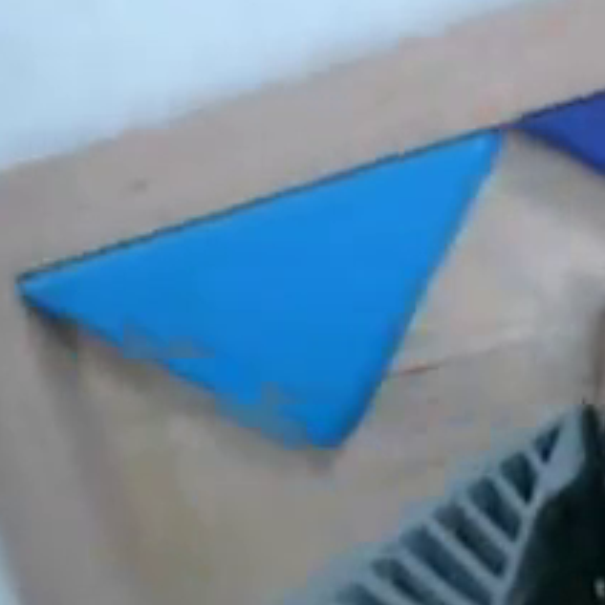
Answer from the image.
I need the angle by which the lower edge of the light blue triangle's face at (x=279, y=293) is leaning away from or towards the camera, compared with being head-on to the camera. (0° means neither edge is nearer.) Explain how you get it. Normal (right, down, forward): x=-0.28, y=0.11, z=-0.95
Result: Away by 6 deg
